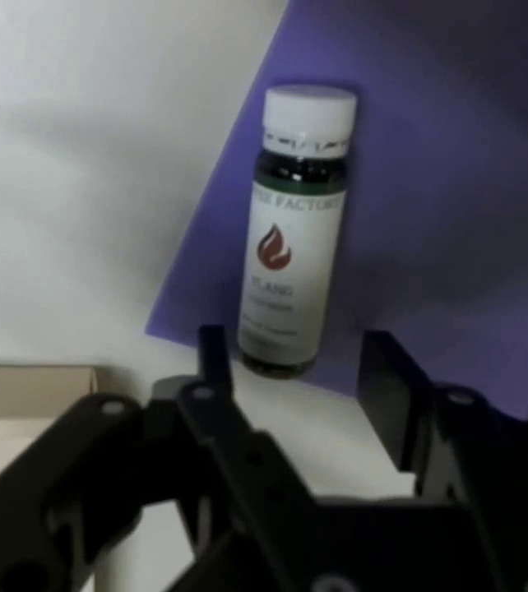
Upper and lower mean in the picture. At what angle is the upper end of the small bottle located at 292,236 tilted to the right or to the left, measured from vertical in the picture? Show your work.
Ends: upper 309,85; lower 276,378
Result: right by 6°

